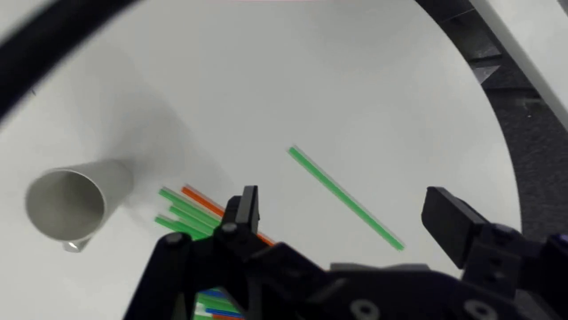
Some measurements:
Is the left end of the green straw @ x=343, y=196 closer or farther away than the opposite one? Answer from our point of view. closer
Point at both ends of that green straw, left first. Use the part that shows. x=289, y=148 and x=402, y=250
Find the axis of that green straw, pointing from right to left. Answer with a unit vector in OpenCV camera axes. x=-0.73, y=-0.65, z=-0.19
